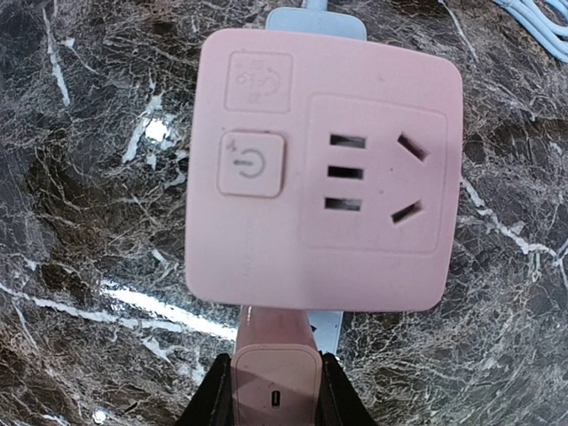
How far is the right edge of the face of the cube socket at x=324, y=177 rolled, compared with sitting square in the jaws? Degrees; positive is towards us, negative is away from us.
0
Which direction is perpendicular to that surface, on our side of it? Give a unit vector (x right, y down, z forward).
x=0.02, y=0.13, z=-0.99
